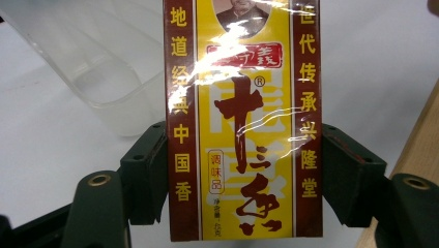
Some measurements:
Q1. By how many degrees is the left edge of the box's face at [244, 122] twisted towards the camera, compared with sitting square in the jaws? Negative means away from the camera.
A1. 0

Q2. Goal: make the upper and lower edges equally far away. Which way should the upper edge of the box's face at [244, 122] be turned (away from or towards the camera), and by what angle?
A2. turn it 2 degrees away from the camera

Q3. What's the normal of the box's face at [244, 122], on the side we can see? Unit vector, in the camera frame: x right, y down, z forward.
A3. [0.01, 0.04, -1.00]

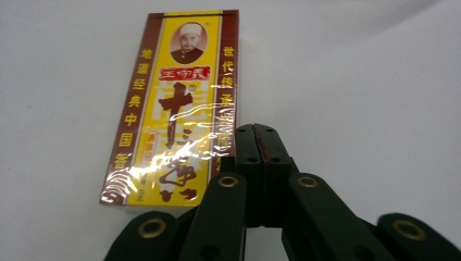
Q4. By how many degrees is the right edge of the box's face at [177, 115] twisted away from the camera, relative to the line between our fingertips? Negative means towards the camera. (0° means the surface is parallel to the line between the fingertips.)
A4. -4

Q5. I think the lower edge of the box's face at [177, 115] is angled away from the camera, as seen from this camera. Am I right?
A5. no

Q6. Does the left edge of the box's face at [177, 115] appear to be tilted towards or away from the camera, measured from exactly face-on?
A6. away from the camera

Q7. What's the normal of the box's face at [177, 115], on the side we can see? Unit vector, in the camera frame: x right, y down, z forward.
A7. [-0.07, -0.43, -0.90]

